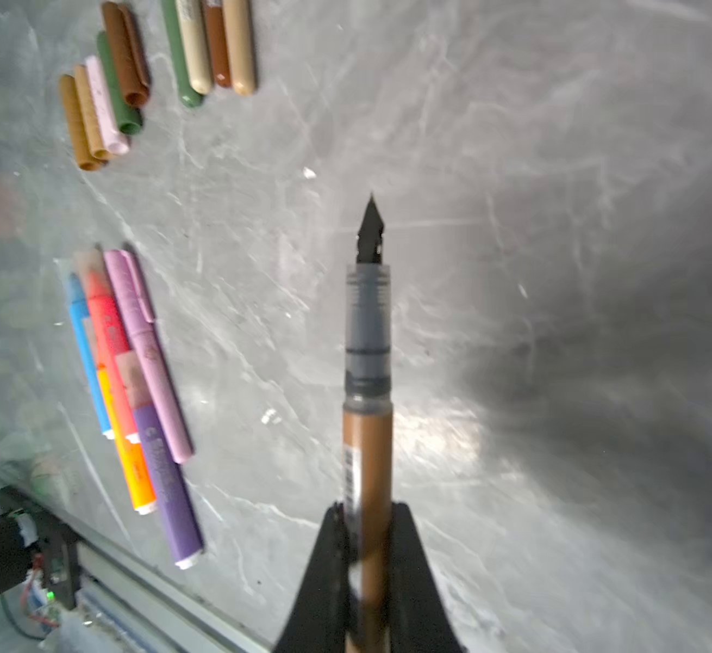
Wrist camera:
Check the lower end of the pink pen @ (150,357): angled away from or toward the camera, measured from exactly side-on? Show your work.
Ends: lower (184,461); upper (116,249)
Axis, upper to lower (right, down, forward): (0.38, 0.92, -0.09)
Result: toward
